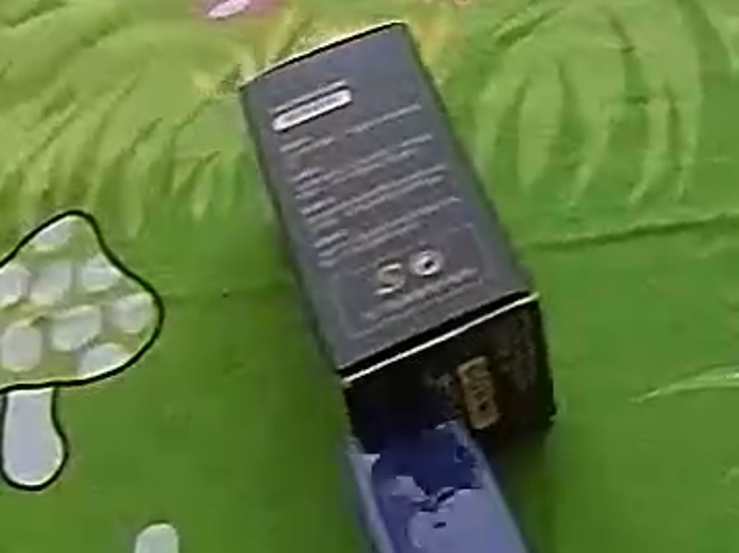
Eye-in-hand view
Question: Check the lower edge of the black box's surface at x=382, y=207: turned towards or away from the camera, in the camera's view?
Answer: towards the camera

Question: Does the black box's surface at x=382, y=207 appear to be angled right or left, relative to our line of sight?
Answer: left

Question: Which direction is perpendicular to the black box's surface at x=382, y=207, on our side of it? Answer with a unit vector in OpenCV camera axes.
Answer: (-0.20, -0.64, -0.74)

